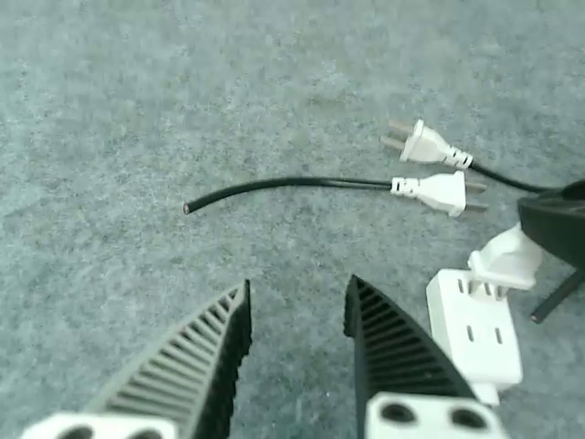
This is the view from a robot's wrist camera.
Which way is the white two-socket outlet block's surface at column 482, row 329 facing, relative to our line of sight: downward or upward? upward
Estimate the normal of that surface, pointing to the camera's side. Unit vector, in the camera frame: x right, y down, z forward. [0.04, -0.53, -0.85]
